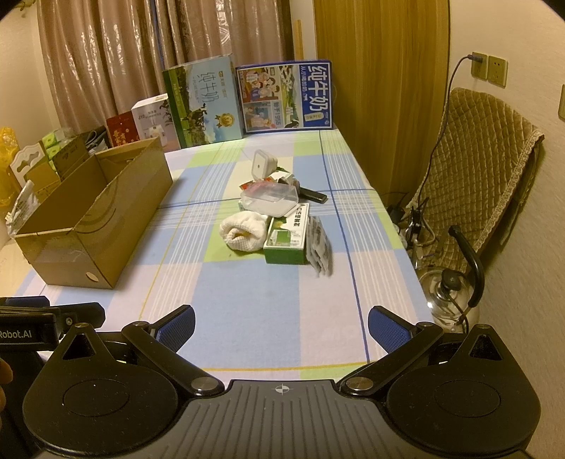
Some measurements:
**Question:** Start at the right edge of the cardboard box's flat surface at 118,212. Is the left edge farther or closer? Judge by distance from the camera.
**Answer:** closer

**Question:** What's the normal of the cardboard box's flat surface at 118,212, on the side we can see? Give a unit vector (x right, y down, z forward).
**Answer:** (1.00, -0.03, -0.05)

